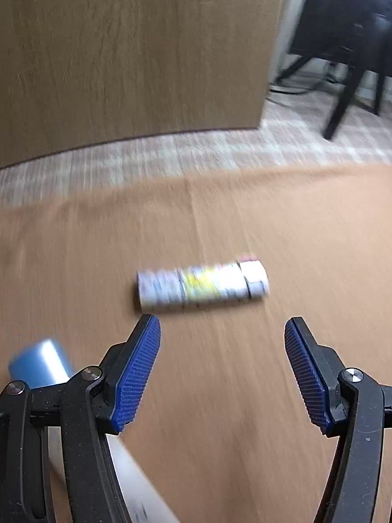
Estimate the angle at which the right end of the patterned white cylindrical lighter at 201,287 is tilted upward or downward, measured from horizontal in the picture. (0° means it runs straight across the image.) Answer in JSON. {"direction": "up", "degrees": 6}
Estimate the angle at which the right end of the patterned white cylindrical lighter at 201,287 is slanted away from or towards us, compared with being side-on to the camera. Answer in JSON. {"direction": "away", "degrees": 5}
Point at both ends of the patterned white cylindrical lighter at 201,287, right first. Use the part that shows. 268,279 and 134,294
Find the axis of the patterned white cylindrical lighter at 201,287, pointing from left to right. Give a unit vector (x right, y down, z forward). (0.99, -0.10, 0.08)
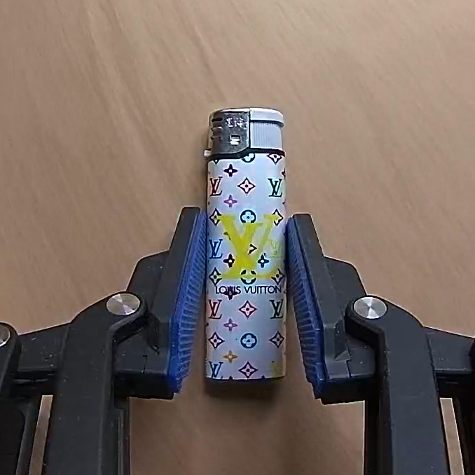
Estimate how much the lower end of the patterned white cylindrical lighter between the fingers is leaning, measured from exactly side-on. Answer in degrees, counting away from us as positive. -6
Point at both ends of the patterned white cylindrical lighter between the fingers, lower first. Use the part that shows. 246,380 and 247,108
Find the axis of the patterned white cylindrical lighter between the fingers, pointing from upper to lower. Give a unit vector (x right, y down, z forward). (-0.01, 0.99, -0.11)
